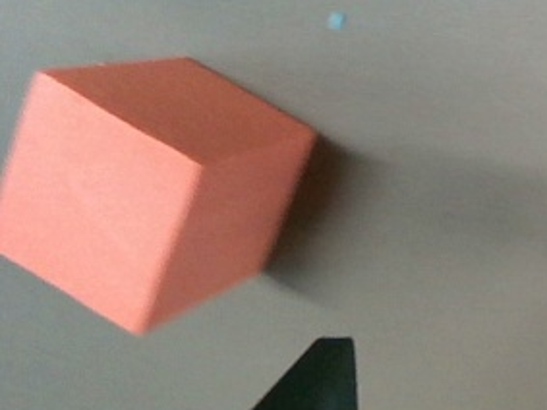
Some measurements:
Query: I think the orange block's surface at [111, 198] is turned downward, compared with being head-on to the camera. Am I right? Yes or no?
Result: yes
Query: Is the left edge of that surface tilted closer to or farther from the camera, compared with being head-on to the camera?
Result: farther
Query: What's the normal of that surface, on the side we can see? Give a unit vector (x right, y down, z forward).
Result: x=-0.56, y=0.24, z=-0.80
